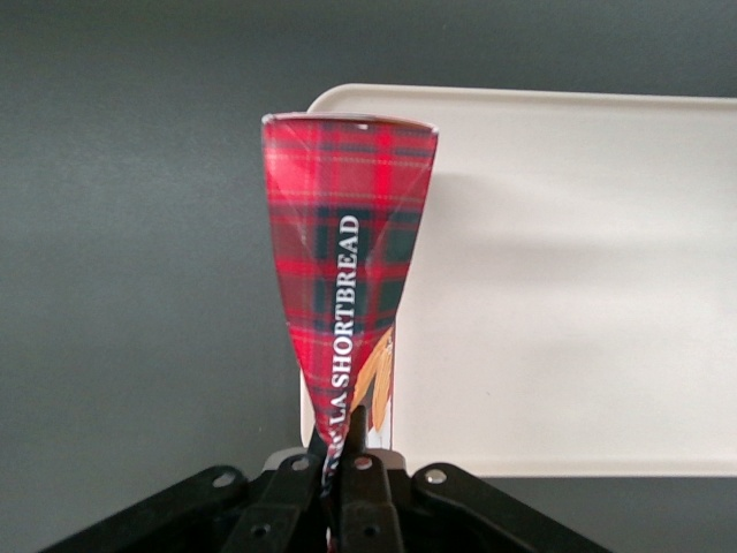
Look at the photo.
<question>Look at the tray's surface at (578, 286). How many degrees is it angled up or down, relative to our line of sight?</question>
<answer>Down by 12 degrees</answer>
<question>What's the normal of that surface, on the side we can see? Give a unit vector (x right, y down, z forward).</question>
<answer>[0.03, 0.17, -0.98]</answer>
